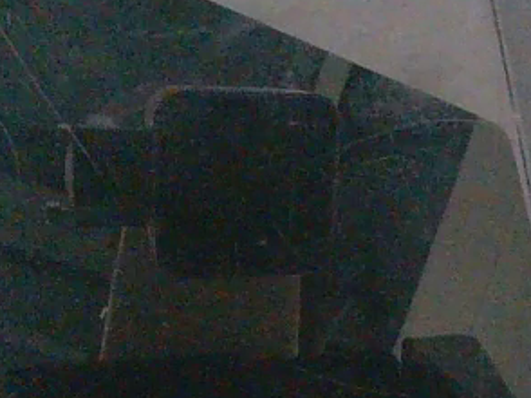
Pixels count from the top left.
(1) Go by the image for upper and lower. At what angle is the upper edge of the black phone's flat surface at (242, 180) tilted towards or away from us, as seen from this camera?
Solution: away by 1 degree
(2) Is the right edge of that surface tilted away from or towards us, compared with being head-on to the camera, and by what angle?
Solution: 0 degrees
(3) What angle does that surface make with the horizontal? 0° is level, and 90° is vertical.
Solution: 2 degrees
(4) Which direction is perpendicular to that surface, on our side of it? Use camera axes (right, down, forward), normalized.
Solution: (0.03, 0.00, -1.00)
